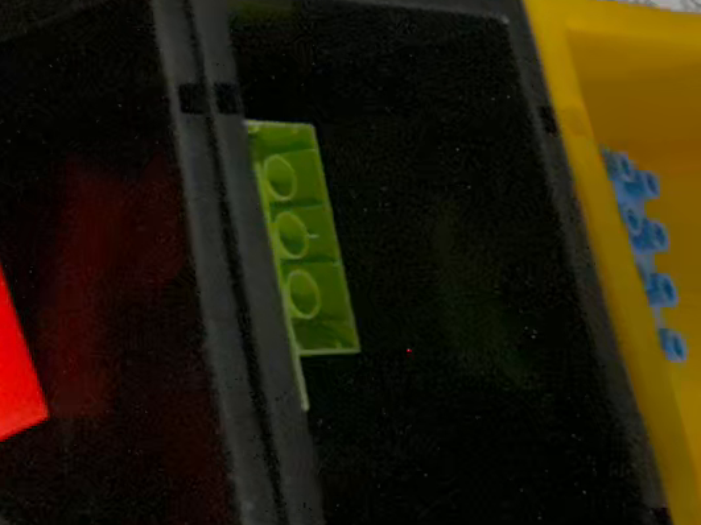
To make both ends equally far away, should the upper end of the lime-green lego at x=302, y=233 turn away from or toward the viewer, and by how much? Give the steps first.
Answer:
Ends: upper x=276, y=117; lower x=330, y=355
Axis, lower to upper (right, down, forward): [-0.14, -0.99, -0.02]
Result: 0 deg
